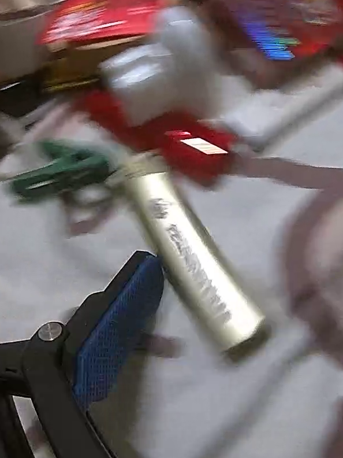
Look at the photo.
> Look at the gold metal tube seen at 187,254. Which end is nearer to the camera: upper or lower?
the lower end
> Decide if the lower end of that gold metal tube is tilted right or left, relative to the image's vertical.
right
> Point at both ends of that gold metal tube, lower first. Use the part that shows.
253,349 and 132,153
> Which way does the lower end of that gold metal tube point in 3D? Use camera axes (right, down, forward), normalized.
[0.45, 0.77, -0.46]
